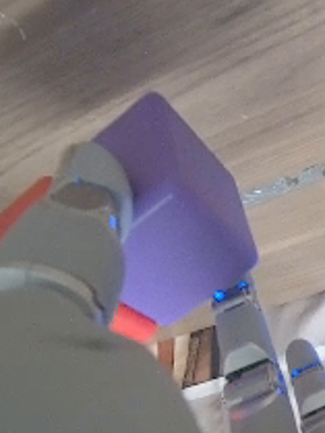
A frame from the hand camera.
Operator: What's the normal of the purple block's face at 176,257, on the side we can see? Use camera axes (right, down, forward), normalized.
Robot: (0.08, 0.57, -0.82)
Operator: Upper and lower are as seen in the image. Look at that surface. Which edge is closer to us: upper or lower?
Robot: The upper edge
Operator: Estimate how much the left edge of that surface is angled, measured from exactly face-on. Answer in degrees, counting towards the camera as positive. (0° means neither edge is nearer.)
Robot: 8
